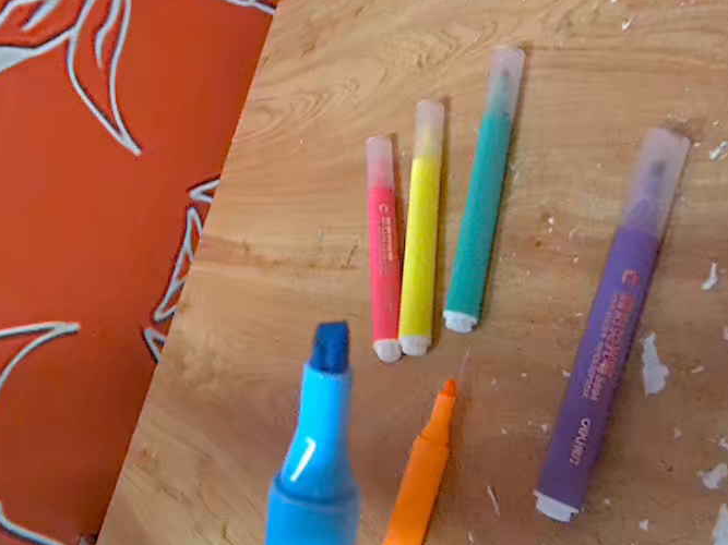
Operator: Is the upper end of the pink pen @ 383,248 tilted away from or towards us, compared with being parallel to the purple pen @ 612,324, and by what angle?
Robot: Away from us by 29 degrees.
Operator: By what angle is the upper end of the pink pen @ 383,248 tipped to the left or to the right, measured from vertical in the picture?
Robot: To the left by 2 degrees.
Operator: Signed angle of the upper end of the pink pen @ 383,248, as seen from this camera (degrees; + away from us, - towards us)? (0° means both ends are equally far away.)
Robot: 37
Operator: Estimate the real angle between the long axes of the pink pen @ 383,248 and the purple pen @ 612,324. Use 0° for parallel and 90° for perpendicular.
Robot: 35 degrees.
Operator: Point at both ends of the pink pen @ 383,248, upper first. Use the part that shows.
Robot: 380,136 and 387,362
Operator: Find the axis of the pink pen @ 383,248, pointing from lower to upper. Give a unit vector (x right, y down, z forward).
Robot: (-0.01, -0.82, 0.57)
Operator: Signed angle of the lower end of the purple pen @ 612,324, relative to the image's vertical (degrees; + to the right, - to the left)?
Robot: -16
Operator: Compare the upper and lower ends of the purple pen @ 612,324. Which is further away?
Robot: The upper end.
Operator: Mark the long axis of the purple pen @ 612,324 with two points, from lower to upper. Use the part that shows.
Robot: 554,519 and 669,129
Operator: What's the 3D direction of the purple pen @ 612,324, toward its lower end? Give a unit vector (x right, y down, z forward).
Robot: (-0.34, 0.93, -0.09)
